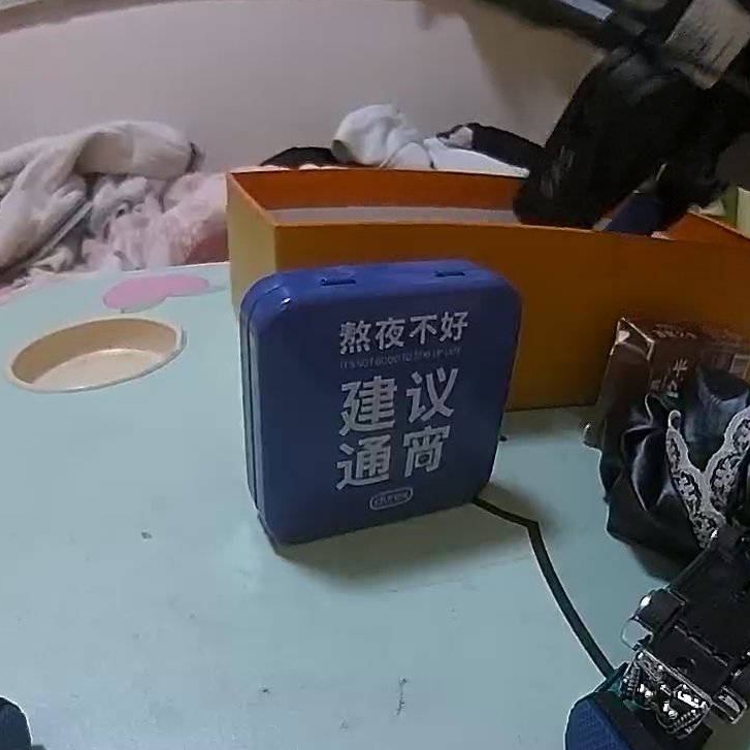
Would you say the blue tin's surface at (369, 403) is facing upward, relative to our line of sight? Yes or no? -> No.
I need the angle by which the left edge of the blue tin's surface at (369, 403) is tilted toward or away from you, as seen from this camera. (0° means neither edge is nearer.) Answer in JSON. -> {"direction": "toward", "degrees": 29}
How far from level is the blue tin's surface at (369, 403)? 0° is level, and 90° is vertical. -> 88 degrees.
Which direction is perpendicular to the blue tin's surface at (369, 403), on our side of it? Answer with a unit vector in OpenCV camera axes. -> x=0.43, y=0.43, z=-0.79
